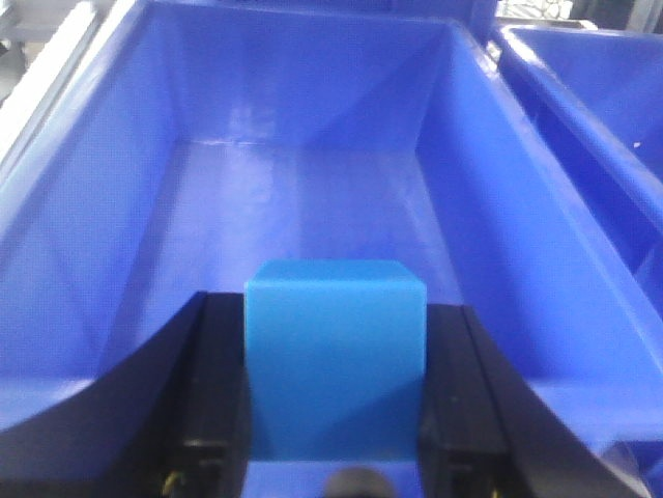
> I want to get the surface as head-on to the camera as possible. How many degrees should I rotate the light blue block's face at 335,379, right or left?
Turn it left by 3 degrees.
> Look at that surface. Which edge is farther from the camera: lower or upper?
The lower edge.
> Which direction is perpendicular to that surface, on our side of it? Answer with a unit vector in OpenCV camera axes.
x=0.03, y=0.29, z=-0.96
